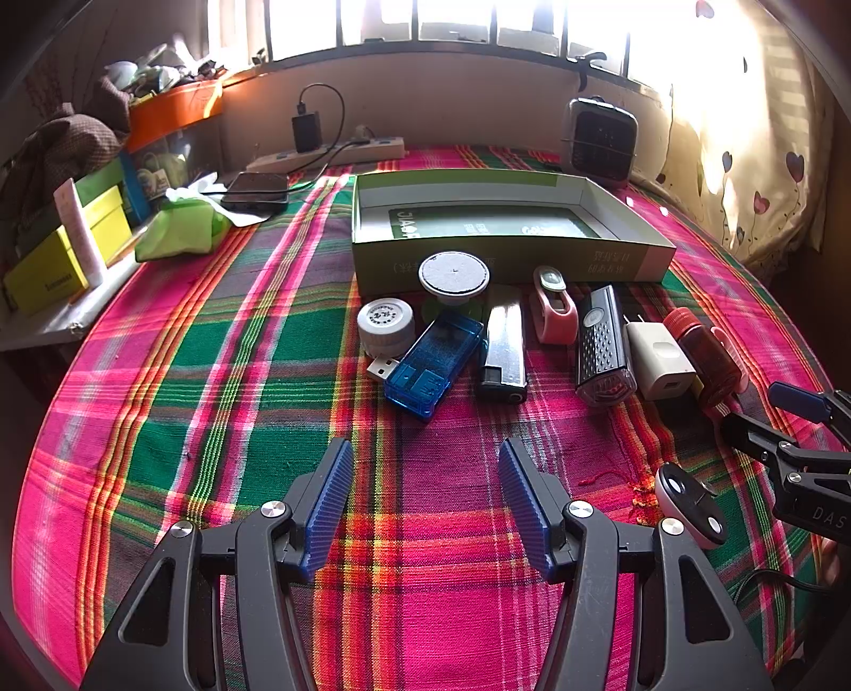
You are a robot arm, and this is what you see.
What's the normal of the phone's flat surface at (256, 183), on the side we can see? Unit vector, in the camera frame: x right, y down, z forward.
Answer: (0.30, -0.75, -0.59)
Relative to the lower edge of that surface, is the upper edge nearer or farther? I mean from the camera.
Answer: farther
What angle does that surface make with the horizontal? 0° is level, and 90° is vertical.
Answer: 19 degrees
